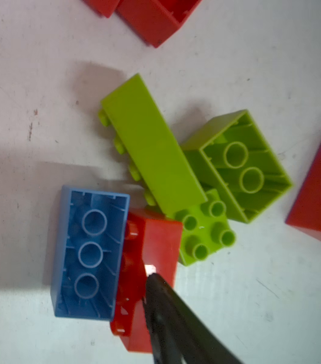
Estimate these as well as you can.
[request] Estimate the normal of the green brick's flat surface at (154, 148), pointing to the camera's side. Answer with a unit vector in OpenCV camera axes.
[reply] (0.10, 0.38, -0.92)
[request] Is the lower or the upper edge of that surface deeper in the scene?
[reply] Lower.
